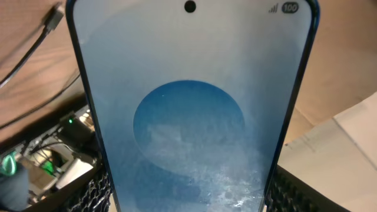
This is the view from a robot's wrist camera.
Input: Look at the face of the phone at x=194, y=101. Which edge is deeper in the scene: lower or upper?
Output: The lower edge
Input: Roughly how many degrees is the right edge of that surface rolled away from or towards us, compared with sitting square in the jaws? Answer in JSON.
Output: {"direction": "towards", "degrees": 1}
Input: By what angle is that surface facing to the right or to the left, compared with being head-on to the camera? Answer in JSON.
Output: {"direction": "none", "degrees": 0}
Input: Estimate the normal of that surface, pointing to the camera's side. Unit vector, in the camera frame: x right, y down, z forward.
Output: (-0.03, 0.42, -0.91)
